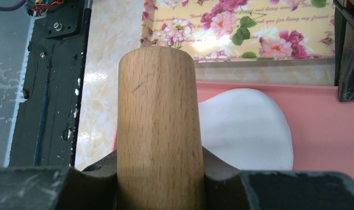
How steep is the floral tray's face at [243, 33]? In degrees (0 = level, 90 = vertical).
1°
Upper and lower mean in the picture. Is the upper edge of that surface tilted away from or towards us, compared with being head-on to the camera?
Away from us
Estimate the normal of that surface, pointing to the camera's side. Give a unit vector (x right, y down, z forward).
(-0.27, -0.18, -0.94)
